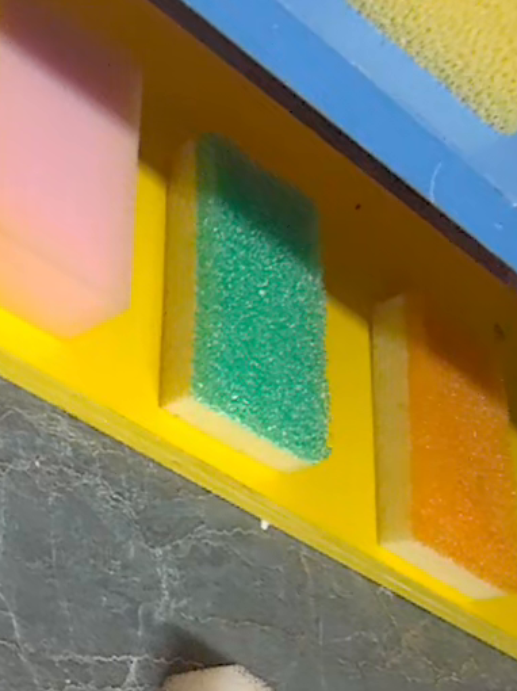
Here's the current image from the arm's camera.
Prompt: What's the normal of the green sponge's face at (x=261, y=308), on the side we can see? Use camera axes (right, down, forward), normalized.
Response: [0.79, -0.34, -0.51]

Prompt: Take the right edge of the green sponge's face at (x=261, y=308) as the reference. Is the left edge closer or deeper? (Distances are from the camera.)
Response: closer

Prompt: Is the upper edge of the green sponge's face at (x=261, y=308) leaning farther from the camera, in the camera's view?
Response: yes

